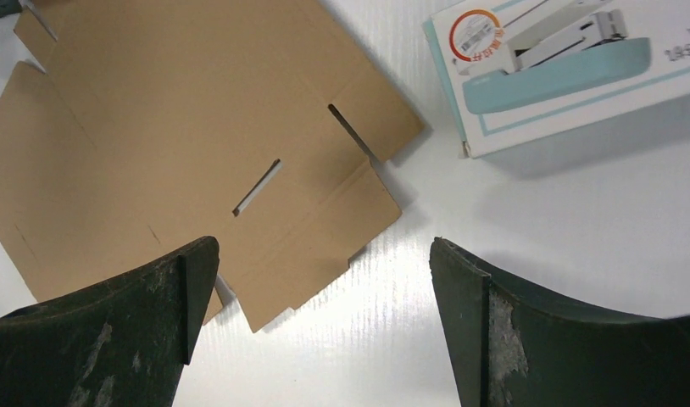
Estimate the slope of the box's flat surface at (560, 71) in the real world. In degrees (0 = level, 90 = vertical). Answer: 1 degree.
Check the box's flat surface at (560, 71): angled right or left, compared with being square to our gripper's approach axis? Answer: Left.
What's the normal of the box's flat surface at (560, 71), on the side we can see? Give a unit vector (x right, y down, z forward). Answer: x=-0.39, y=0.16, z=-0.91
